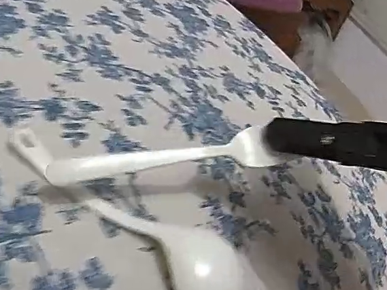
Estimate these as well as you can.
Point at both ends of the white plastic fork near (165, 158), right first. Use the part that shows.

(288, 142) and (39, 176)

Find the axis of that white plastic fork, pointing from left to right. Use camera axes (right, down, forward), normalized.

x=0.92, y=-0.13, z=0.36

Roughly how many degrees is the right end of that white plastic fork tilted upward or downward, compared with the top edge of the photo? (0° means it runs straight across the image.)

Upward by 8°.

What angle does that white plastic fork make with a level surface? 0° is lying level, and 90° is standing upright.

16°.

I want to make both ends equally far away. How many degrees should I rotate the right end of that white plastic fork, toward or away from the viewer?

Turn it toward the viewer by 19°.

